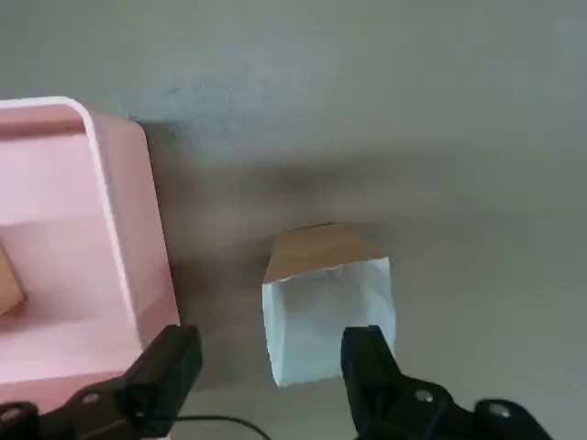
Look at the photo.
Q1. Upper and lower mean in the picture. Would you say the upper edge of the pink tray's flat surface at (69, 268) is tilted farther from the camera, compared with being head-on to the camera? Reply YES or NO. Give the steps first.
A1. Normal (right, down, forward): x=0.06, y=0.24, z=-0.97
Result: NO

